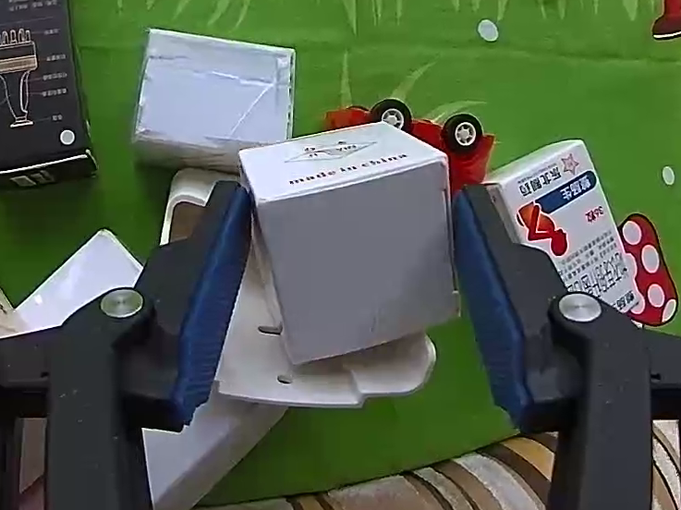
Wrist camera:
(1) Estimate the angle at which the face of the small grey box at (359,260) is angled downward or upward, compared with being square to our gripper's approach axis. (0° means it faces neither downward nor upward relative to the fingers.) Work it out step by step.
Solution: Normal (right, down, forward): [0.18, 0.39, -0.90]
Fingers: [0.00, -0.59, 0.81]
Result: 13 degrees upward
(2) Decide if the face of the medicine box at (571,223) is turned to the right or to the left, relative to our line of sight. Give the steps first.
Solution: Normal (right, down, forward): [0.26, 0.01, -0.97]
Result: to the right
